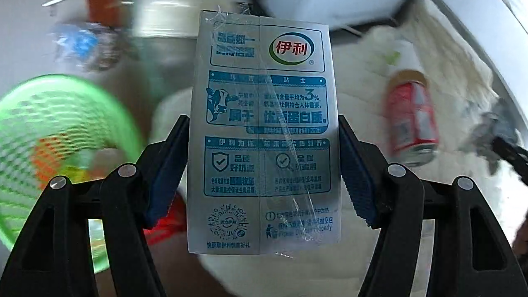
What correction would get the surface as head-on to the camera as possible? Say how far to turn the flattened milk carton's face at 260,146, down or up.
Turn it down by 4 deg.
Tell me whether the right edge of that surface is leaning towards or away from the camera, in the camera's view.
Away from the camera.
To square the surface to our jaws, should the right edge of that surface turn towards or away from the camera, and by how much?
Turn it towards the camera by 9 deg.
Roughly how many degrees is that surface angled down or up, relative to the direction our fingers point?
Up by 40 deg.
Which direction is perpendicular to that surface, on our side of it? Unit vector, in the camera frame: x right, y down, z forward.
(0.19, -0.07, -0.98)
